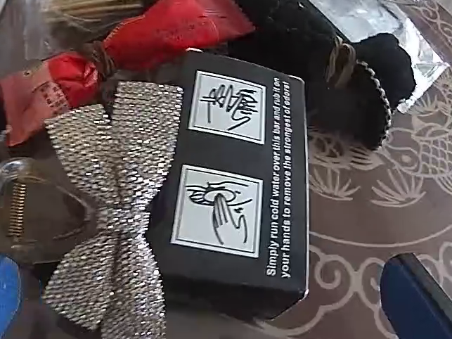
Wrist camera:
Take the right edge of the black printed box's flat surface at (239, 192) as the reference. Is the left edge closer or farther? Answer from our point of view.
closer
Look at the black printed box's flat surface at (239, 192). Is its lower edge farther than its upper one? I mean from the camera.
nope
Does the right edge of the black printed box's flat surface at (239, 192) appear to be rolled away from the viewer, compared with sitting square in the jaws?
yep
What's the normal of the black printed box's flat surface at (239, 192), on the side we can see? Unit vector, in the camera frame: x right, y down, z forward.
(0.28, -0.44, -0.85)
